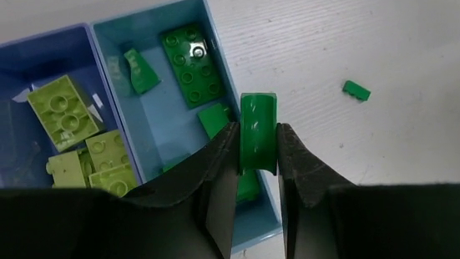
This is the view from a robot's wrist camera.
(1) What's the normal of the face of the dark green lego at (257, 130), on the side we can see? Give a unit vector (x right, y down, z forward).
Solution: x=-0.04, y=0.03, z=-1.00
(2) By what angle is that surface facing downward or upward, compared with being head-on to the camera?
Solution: downward by 2°
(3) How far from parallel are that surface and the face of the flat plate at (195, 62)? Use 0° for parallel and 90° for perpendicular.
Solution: 7°
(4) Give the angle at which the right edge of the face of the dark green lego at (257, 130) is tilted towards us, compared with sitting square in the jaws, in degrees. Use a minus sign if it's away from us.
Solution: -5
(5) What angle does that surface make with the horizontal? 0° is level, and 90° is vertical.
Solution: 7°
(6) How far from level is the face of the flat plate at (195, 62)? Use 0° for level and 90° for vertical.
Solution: 2°
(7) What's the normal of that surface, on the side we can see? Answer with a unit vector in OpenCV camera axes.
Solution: x=0.07, y=0.10, z=-0.99
